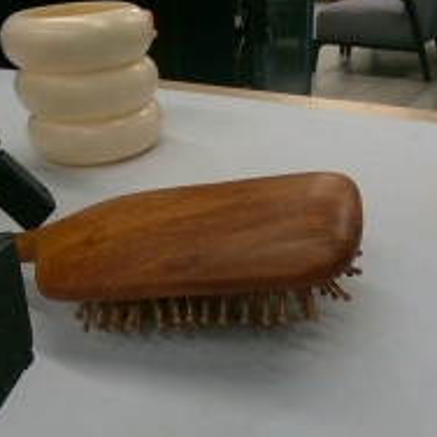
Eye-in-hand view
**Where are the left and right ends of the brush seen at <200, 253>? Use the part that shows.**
<27, 286> and <365, 221>

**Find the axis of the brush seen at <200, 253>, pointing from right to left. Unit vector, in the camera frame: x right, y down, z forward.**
x=-0.95, y=0.20, z=0.23

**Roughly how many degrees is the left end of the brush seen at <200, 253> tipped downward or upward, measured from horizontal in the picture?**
11° down

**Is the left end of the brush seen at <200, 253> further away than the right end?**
yep

